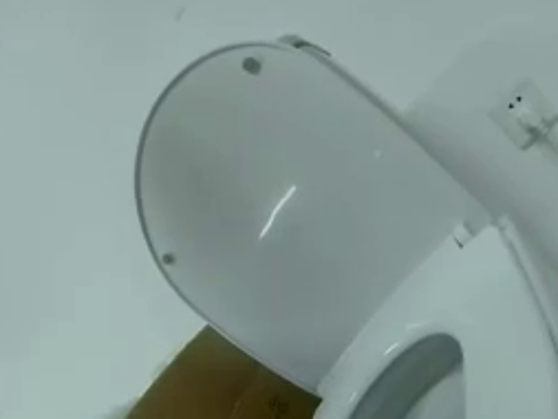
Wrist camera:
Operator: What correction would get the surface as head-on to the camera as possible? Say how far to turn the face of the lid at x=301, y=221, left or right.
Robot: turn it right by 28°
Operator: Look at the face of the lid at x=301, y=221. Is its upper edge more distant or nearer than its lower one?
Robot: nearer
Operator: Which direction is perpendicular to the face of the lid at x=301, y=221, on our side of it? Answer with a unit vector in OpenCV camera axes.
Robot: x=-0.51, y=0.18, z=-0.84
